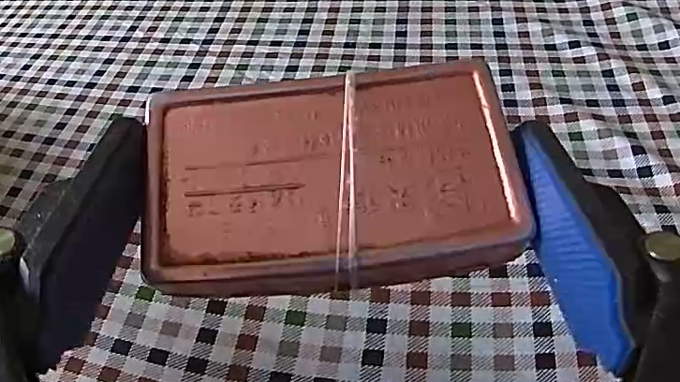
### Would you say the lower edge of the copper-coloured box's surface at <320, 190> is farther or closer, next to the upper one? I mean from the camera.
Closer

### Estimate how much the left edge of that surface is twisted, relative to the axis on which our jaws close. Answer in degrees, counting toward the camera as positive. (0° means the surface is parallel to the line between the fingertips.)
-3

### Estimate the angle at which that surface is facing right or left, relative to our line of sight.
Left by 4 degrees

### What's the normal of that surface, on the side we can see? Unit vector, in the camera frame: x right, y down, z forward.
(-0.03, -0.36, -0.93)

